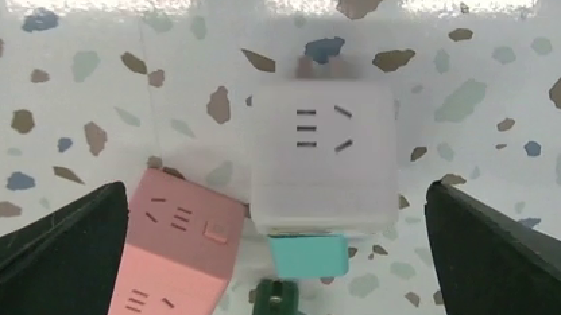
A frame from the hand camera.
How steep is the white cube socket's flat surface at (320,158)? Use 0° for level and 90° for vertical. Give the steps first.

Normal (right, down, forward): (-0.10, -0.03, -0.99)
Up: (-0.08, 0.54, -0.84)
Result: 34°

